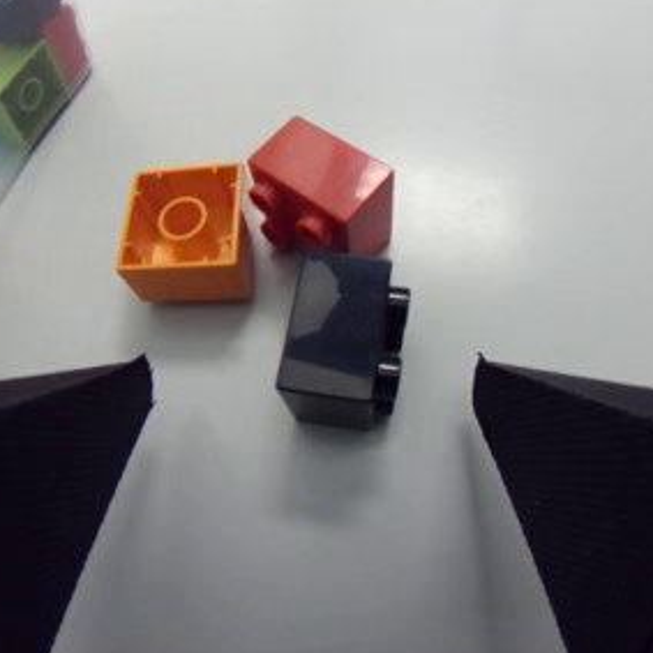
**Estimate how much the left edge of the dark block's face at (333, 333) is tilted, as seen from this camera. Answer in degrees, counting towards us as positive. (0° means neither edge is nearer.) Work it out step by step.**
Normal (right, down, forward): x=-0.06, y=-0.36, z=-0.93
Result: -3

